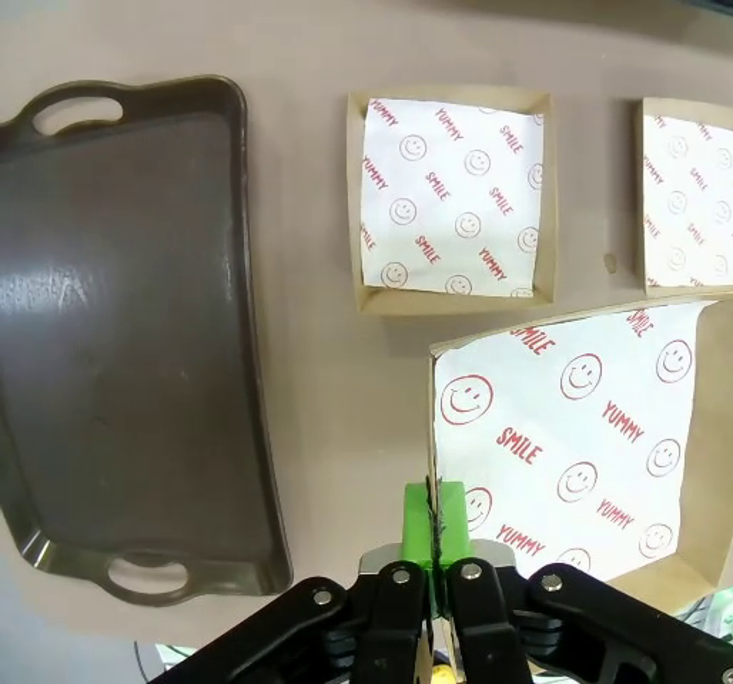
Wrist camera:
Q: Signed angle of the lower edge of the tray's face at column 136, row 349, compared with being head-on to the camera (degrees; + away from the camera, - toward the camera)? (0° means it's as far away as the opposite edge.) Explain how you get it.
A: Normal (right, down, forward): [-0.02, 0.22, -0.97]
Result: 15
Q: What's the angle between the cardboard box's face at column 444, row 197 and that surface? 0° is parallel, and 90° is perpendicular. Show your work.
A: Normal (right, down, forward): [-0.07, 0.21, -0.97]
Other normal: [-0.02, 0.22, -0.97]
Result: 3°.
